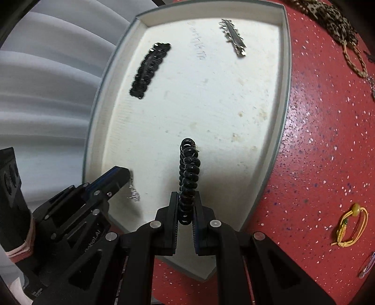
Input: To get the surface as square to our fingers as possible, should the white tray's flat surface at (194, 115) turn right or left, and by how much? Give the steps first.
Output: Normal (right, down, forward): x=-0.41, y=-0.01, z=-0.91
Fingers: x=-0.03, y=-0.20, z=0.98
Result: turn it right by 26°
